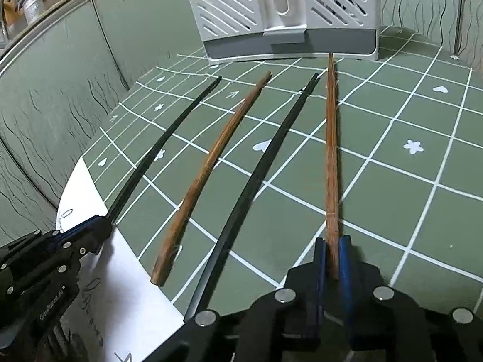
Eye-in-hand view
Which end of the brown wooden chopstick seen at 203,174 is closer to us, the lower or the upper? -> the lower end
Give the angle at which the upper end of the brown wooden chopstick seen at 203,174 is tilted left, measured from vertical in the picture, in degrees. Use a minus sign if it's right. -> -28
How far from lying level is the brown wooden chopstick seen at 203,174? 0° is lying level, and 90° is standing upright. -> 1°
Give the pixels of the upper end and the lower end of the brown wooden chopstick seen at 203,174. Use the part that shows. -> 269,71 and 154,284
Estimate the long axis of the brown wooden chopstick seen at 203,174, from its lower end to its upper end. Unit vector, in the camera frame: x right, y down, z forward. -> [0.35, -0.77, 0.53]
